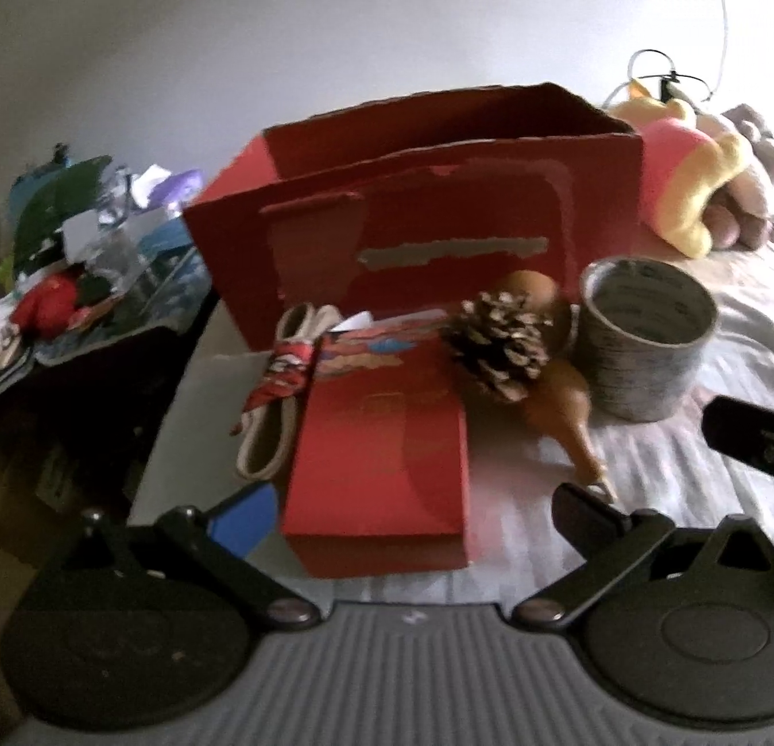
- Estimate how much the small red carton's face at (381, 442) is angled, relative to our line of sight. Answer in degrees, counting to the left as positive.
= 15
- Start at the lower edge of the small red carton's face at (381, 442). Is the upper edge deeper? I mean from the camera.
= yes
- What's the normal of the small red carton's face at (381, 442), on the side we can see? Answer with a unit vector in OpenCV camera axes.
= x=-0.21, y=-0.67, z=-0.71
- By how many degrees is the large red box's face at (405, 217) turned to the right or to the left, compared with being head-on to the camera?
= 0 deg
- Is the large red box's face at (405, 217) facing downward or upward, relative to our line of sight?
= downward
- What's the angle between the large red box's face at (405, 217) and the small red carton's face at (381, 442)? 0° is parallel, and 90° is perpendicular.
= 89 deg
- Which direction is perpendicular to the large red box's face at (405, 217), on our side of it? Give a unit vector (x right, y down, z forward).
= x=-0.02, y=0.72, z=-0.69
